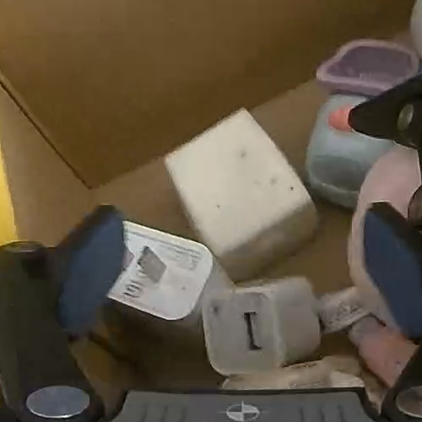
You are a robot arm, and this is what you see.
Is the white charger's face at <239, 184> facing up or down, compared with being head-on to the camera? up
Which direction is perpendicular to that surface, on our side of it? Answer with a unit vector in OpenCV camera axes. [-0.25, -0.42, -0.87]
